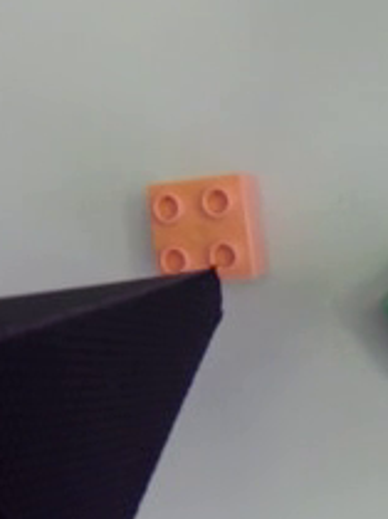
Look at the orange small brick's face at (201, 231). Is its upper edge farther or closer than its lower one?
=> closer
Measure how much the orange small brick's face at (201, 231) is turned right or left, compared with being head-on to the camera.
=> 20 degrees left
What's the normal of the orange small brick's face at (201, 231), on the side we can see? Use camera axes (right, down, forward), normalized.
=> [-0.35, 0.20, -0.92]
